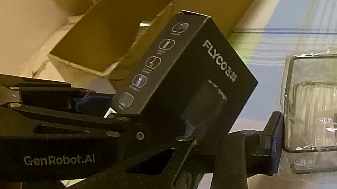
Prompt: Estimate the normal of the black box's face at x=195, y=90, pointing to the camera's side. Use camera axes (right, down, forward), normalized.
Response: x=0.46, y=0.15, z=-0.88

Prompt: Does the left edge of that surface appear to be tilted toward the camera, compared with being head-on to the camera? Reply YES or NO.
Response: YES

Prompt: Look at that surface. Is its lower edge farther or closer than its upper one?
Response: farther

